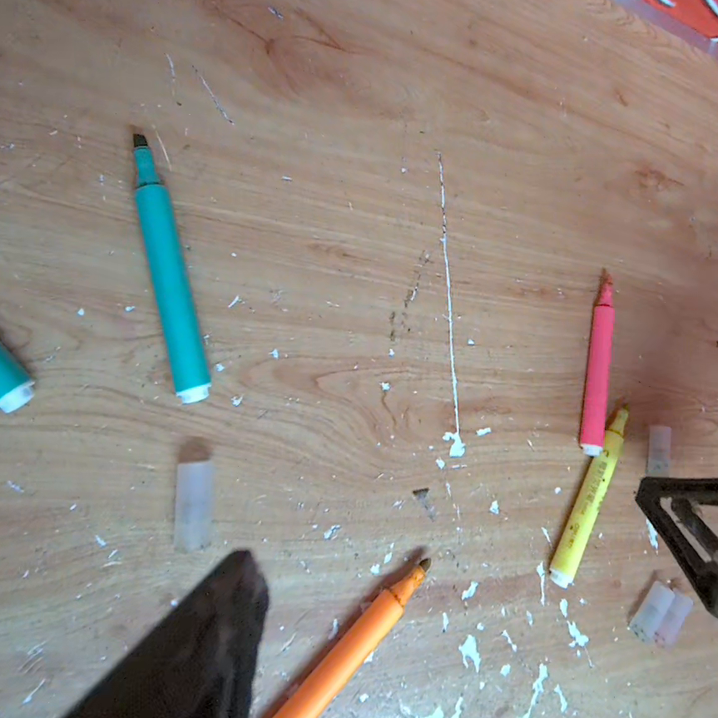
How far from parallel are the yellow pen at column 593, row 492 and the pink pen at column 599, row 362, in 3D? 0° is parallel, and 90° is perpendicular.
23 degrees
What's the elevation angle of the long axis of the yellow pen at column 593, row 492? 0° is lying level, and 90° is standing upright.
1 degree
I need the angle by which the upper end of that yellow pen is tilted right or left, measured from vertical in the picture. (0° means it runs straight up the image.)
right by 21 degrees
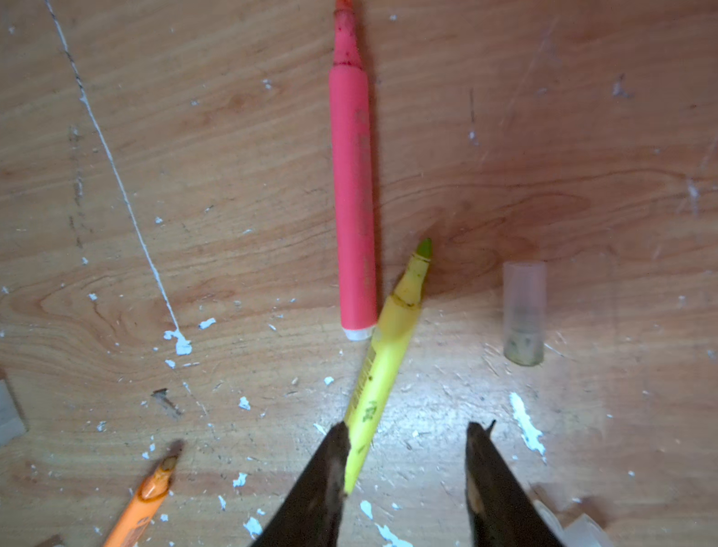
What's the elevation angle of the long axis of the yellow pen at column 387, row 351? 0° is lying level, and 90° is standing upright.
4 degrees
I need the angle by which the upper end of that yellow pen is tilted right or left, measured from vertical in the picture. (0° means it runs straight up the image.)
right by 19 degrees
